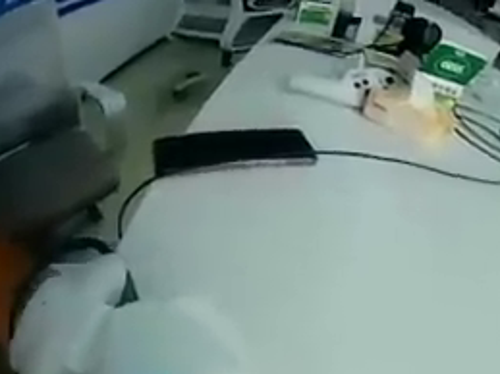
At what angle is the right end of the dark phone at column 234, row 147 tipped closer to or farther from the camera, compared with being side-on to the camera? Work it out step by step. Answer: Ends: right column 315, row 145; left column 154, row 158
Axis, left to right (right, down, forward): (0.97, -0.08, 0.24)
Result: farther from the camera by 12°
